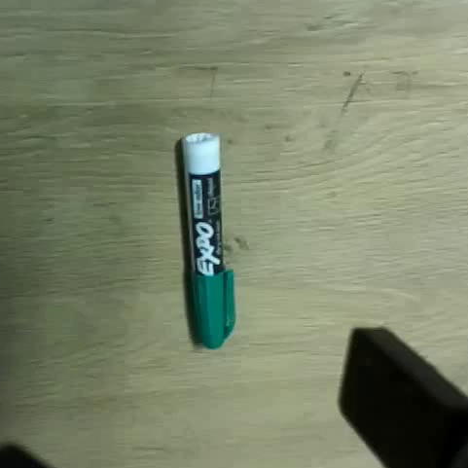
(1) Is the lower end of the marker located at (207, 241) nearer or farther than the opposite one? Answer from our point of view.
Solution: farther
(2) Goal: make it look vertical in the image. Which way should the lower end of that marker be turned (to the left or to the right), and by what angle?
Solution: turn it to the left by 4°
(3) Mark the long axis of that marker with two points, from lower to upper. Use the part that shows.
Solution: (215, 347) and (198, 133)
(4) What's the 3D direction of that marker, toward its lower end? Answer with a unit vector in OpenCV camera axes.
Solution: (0.06, 0.93, 0.35)
